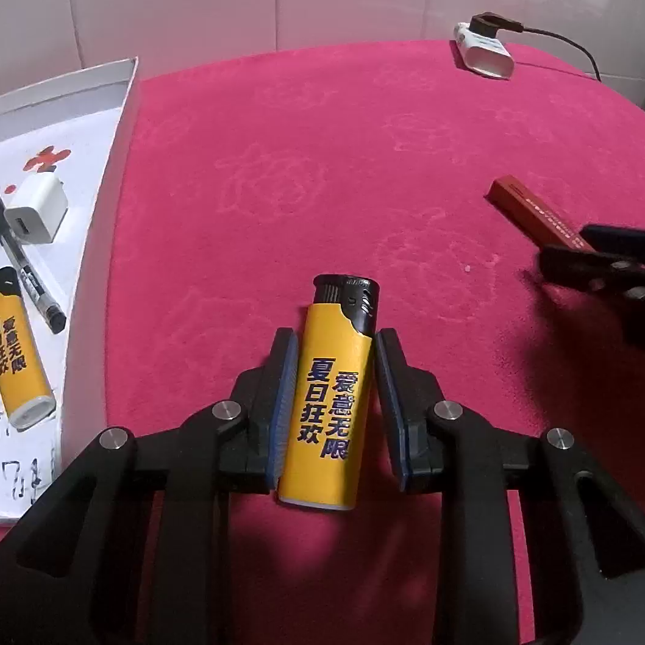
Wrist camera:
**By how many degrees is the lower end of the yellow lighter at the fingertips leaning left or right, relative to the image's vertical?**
left by 7°

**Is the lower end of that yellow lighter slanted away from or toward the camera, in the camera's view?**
toward

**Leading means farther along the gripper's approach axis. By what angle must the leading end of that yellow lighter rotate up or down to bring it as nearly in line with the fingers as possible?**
turn it down by 39°

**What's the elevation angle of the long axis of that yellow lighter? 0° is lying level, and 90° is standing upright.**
6°

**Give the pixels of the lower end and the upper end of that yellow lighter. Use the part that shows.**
(318,509) and (347,274)

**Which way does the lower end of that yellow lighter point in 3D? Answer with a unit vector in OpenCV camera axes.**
[-0.13, 0.90, -0.41]

